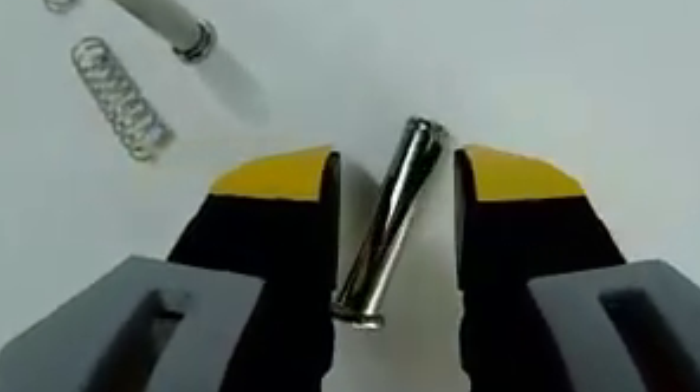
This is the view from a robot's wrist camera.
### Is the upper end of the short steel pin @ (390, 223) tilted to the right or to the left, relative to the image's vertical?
To the right

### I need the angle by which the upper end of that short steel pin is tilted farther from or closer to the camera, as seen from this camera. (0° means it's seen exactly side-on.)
Farther from the camera by 5°

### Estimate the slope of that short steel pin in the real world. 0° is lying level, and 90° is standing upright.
6°

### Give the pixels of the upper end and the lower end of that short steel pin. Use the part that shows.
(427, 119) and (350, 325)

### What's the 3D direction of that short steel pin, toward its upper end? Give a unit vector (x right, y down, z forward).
x=0.35, y=-0.93, z=0.11

